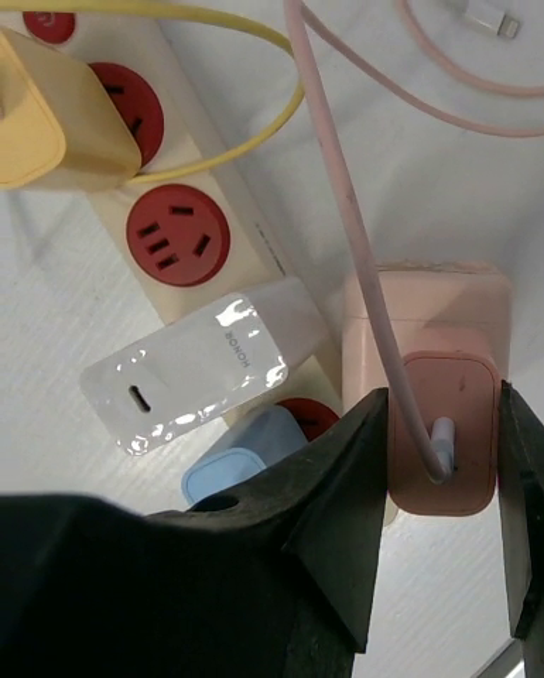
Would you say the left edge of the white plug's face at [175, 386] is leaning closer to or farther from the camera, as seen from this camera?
farther from the camera
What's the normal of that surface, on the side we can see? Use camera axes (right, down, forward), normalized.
x=-0.30, y=0.21, z=-0.93
